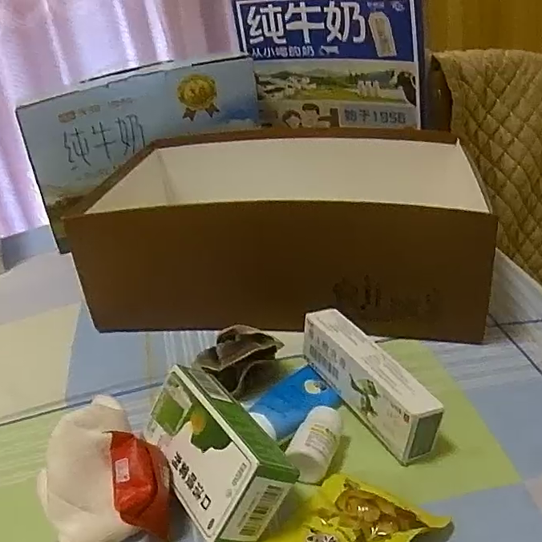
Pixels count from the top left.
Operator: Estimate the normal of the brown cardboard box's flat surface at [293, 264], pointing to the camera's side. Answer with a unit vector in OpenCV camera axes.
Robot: [-0.17, 0.47, -0.87]
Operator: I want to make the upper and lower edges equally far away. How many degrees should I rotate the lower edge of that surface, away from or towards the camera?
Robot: Turn it 28 degrees towards the camera
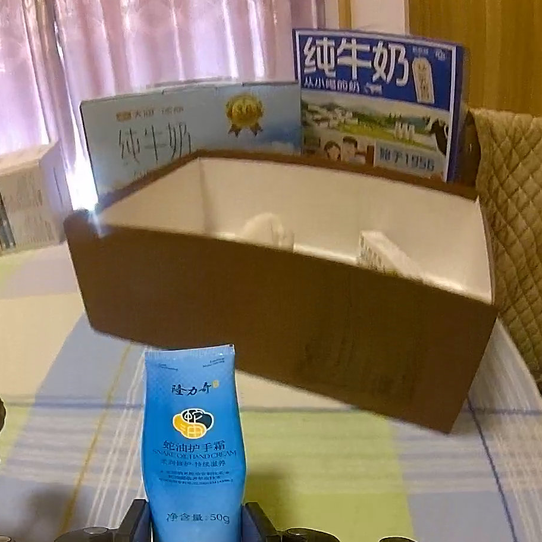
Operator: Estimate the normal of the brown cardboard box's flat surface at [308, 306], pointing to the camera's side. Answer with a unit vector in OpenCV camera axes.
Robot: [-0.37, 0.46, -0.81]
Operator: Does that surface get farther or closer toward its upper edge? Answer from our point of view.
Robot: Closer
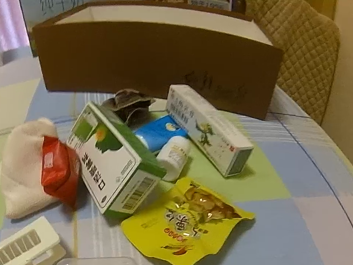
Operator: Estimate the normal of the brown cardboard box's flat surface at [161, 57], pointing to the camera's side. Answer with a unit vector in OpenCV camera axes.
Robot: [-0.13, 0.57, -0.81]
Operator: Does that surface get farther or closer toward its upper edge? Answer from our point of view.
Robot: Closer
